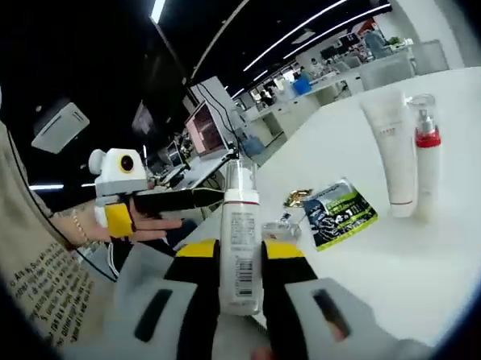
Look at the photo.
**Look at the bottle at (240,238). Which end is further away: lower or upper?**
upper

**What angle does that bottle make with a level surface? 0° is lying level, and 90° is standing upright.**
32 degrees

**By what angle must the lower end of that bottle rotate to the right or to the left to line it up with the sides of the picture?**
turn it 1 degree left

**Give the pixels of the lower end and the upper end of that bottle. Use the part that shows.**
(242,315) and (239,159)

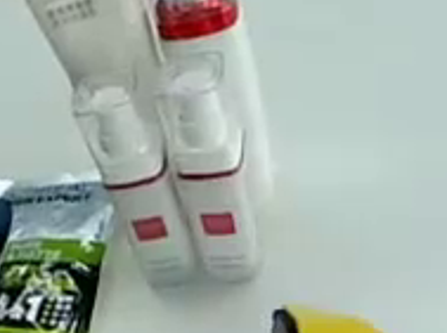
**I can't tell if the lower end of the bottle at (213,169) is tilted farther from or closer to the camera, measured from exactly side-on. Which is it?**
farther

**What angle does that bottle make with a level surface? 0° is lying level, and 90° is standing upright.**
82 degrees

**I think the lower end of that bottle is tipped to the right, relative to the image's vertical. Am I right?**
yes

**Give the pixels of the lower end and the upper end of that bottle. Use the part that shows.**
(233,282) and (185,57)

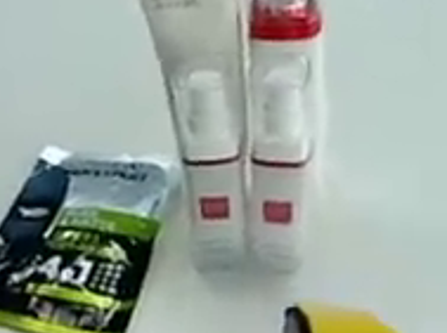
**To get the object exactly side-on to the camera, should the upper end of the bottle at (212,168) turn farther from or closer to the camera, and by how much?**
turn it 36 degrees farther from the camera

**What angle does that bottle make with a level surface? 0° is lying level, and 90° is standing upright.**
83 degrees

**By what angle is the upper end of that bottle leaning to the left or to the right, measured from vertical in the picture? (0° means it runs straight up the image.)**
6 degrees left

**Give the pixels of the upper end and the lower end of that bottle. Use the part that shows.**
(199,70) and (219,265)

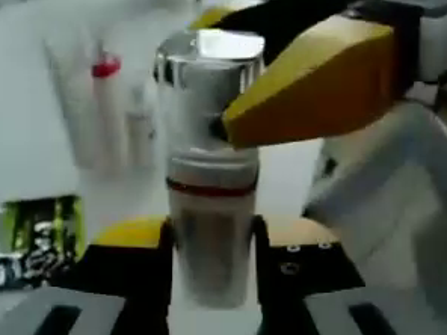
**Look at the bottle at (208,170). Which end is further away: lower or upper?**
lower

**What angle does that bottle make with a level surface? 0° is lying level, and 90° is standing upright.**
78 degrees

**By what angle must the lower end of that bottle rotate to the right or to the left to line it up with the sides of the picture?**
turn it 4 degrees left

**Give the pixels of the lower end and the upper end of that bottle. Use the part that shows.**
(218,307) and (198,30)

